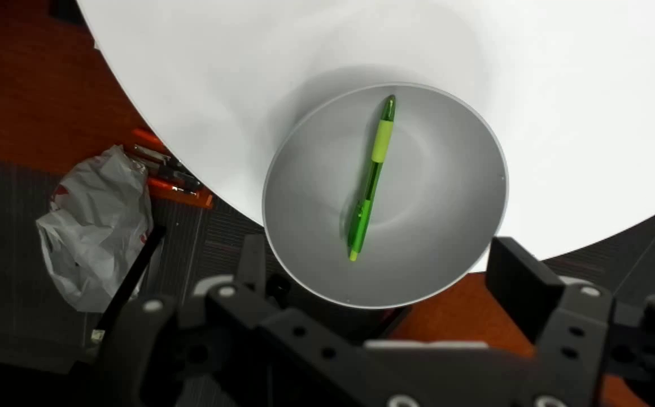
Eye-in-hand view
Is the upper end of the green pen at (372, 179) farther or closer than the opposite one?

closer

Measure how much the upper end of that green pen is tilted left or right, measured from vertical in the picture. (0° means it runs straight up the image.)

right by 15 degrees

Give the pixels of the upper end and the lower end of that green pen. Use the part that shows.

(394, 95) and (350, 260)

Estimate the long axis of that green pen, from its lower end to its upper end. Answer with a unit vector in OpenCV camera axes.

[0.20, -0.89, -0.41]

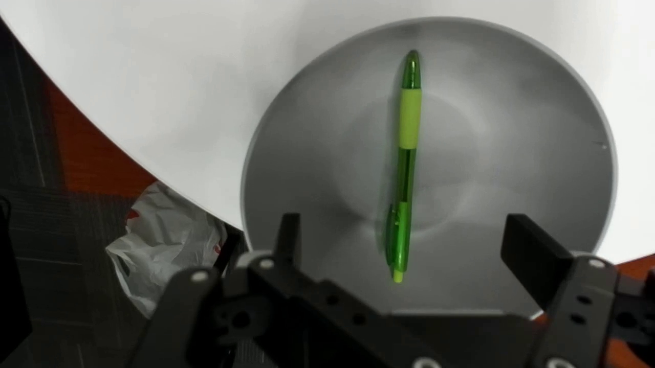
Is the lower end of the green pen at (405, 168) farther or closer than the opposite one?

farther

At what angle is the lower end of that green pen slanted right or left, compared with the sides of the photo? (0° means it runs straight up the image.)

left by 5 degrees

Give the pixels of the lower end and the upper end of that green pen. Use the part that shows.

(394, 282) and (416, 50)

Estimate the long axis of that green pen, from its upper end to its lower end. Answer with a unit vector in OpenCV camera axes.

[0.00, 0.92, 0.40]

